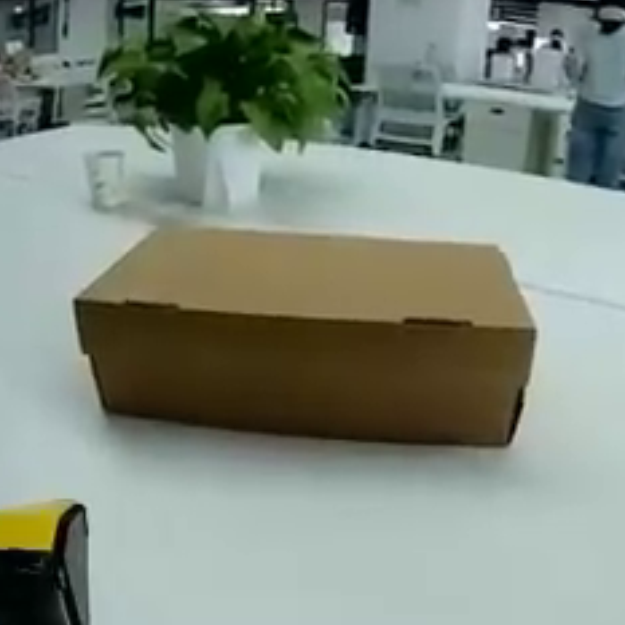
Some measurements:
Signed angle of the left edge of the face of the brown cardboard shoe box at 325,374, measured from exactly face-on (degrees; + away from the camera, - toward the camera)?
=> 9
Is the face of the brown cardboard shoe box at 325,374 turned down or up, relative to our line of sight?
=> down
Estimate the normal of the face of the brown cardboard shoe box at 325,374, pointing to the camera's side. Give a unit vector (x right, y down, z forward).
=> (-0.15, 0.47, -0.87)
